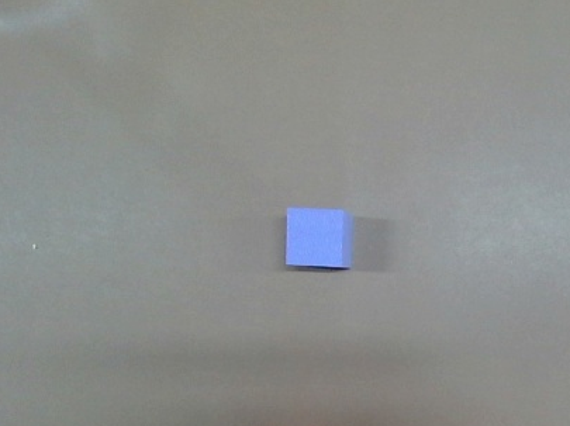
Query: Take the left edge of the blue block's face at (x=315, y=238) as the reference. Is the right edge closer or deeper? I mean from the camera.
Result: Closer
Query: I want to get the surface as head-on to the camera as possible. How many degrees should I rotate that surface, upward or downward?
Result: Turn it downward by 4°
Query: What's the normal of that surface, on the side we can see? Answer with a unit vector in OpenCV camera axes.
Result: [-0.27, -0.11, -0.96]
